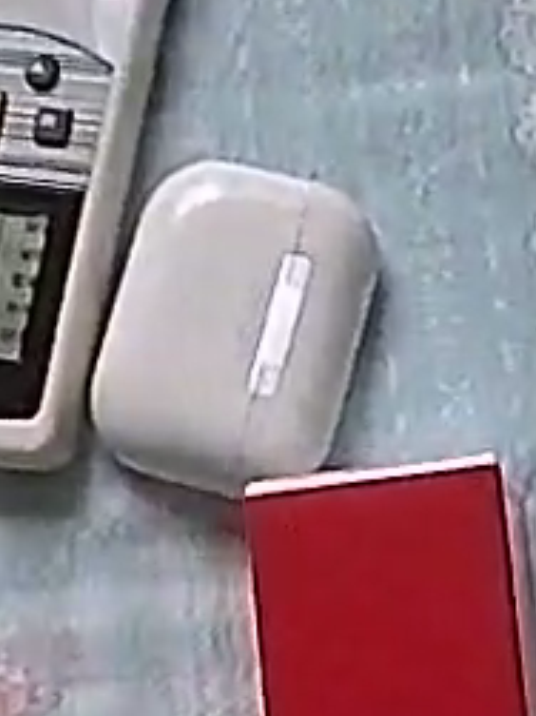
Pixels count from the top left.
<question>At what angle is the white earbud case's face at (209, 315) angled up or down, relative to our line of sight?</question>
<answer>Up by 16 degrees.</answer>
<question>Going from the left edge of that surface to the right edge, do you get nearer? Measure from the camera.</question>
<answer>Yes.</answer>
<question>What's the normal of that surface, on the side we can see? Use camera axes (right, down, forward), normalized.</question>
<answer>[-0.14, -0.25, -0.96]</answer>
